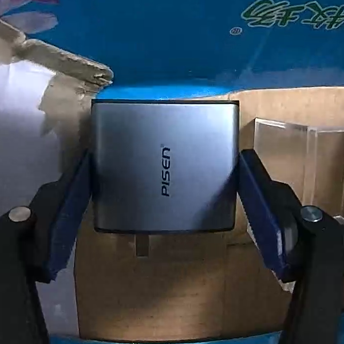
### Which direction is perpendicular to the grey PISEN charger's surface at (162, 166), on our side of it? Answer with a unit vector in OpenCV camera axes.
(0.07, 0.19, -0.98)

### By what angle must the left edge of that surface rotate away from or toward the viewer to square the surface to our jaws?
Turn it away from the viewer by 1 degree

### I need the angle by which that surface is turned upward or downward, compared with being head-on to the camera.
Downward by 10 degrees

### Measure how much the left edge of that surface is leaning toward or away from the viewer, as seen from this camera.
Toward the viewer by 2 degrees

